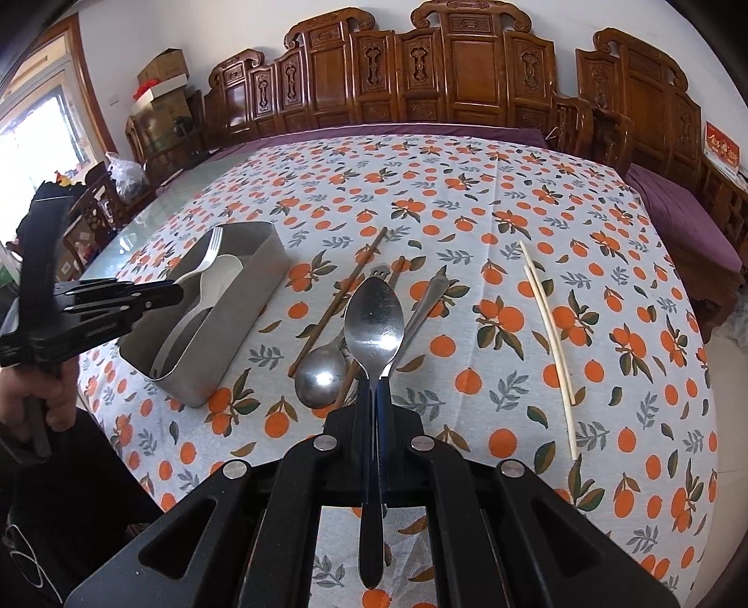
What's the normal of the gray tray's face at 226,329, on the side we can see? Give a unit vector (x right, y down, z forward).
x=0.94, y=0.17, z=-0.29
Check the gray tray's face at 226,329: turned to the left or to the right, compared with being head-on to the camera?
right
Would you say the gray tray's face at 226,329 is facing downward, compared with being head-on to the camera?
yep
